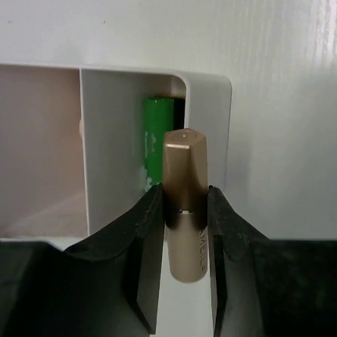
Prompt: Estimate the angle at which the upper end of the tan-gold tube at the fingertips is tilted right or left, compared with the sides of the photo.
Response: left by 2°

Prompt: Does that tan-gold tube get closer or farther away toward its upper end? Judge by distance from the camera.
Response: closer

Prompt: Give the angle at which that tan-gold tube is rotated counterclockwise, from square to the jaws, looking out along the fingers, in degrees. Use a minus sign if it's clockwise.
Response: 0

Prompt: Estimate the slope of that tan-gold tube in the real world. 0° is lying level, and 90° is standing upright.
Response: 9°

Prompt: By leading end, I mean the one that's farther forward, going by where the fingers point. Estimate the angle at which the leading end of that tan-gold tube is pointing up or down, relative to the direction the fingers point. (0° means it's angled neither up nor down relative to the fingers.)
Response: up by 63°

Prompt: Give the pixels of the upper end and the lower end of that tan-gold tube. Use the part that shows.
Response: (183,129) and (188,282)

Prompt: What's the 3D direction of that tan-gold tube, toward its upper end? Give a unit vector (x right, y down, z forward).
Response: (-0.06, -0.90, -0.43)

